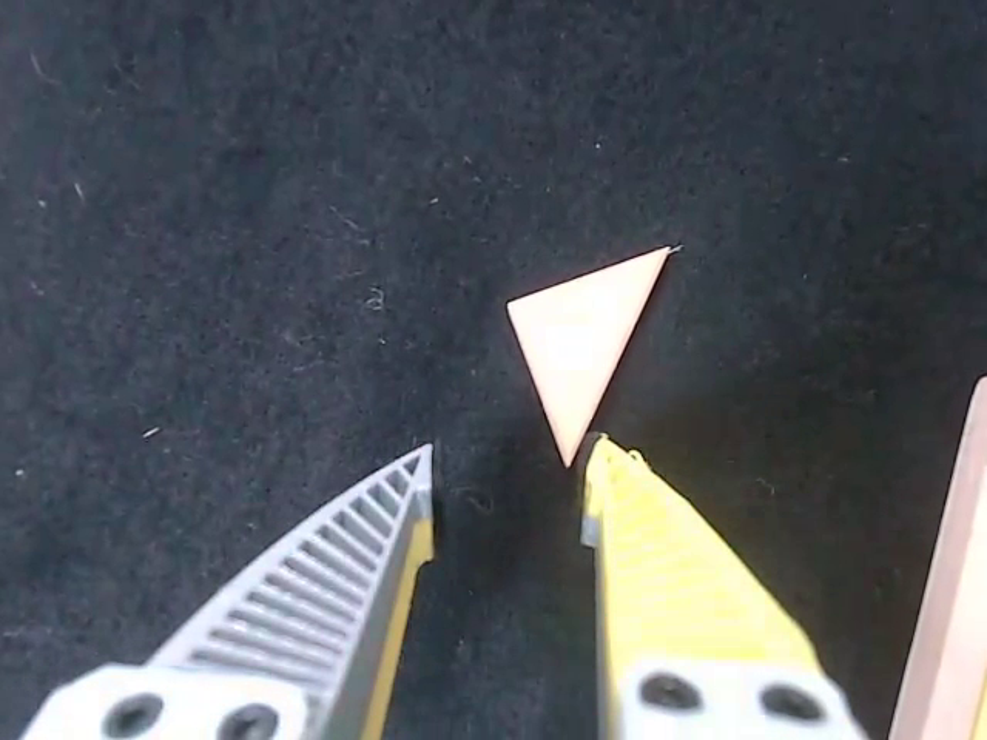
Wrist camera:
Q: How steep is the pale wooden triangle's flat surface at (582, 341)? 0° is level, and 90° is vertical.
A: 0 deg
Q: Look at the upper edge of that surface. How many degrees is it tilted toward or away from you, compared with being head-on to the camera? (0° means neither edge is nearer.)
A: away from me by 4 deg
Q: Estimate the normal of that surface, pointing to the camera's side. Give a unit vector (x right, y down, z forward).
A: (0.03, -0.03, -1.00)
